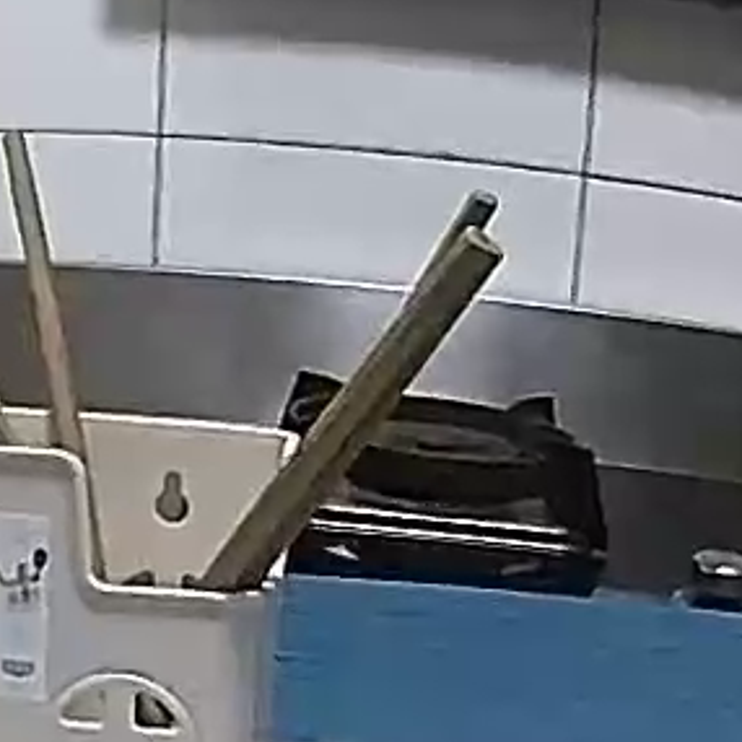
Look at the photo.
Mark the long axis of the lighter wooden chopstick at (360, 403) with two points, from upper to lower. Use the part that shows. (506, 207) and (215, 601)
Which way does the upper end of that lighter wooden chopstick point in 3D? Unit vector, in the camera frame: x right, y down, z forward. [0.53, -0.73, -0.44]
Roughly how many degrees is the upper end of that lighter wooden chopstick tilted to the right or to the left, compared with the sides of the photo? 36 degrees right
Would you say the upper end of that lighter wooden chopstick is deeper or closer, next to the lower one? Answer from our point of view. closer
